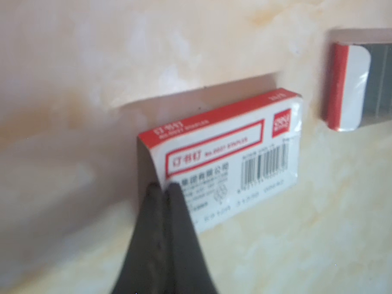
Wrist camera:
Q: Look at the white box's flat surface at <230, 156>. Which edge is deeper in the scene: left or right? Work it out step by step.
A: Normal (right, down, forward): [0.54, 0.41, -0.73]
Result: Right
